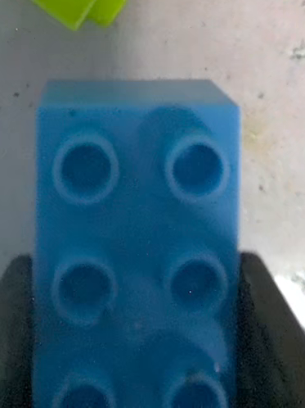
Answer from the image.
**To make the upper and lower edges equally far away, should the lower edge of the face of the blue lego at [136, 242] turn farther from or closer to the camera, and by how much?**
turn it 24 deg closer to the camera

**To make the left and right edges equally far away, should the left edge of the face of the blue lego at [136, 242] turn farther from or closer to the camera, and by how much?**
turn it 3 deg farther from the camera

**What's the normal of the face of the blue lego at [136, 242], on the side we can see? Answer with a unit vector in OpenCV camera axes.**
[0.07, 0.35, -0.93]

